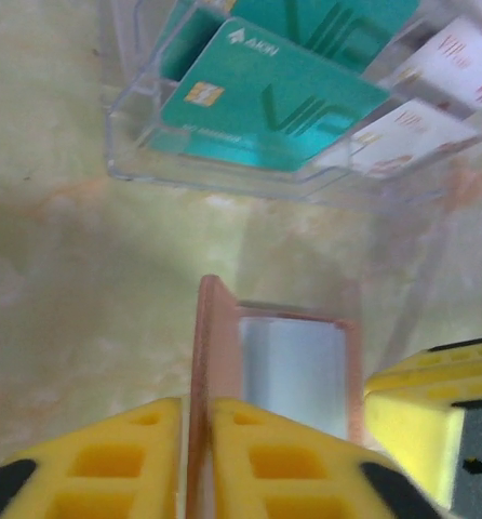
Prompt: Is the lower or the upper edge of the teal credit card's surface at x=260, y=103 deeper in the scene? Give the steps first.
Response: Normal (right, down, forward): [0.30, 0.90, -0.32]
Result: Lower.

